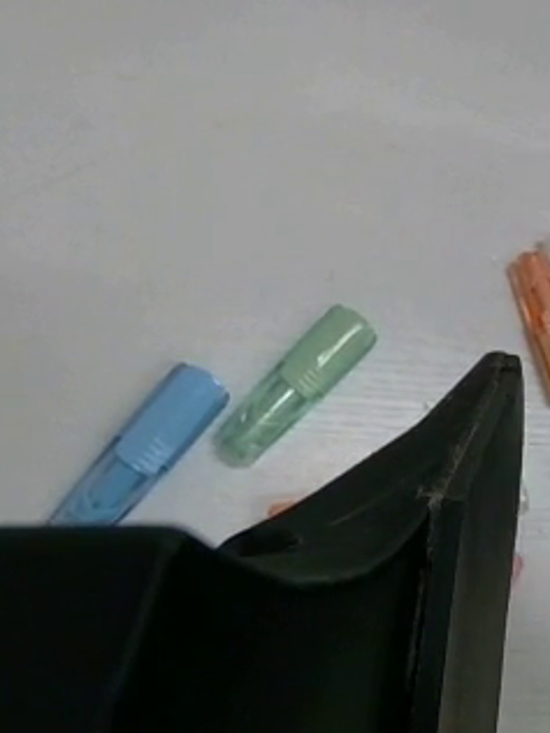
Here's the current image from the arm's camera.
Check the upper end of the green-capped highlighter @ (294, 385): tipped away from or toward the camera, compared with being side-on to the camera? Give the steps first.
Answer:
Ends: upper (361, 316); lower (223, 458)
Axis, lower to upper (right, down, forward): [0.66, -0.69, 0.30]
Result: away
